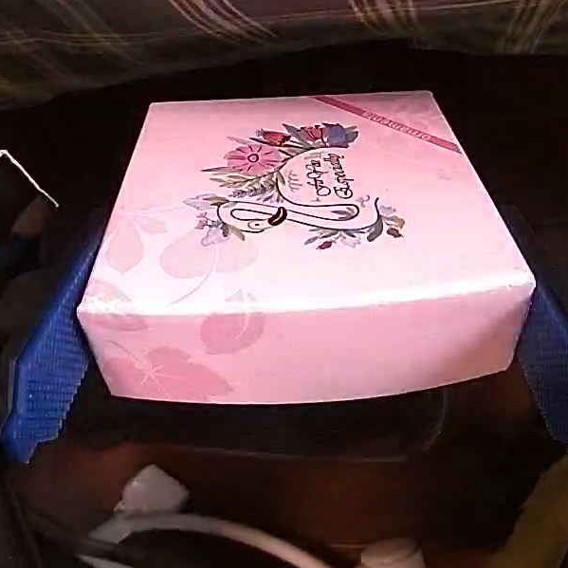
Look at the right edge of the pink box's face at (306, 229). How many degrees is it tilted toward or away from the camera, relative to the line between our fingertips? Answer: 2 deg toward
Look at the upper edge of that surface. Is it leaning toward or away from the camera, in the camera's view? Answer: away
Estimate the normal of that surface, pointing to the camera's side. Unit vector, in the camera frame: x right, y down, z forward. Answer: [-0.05, -0.69, -0.72]
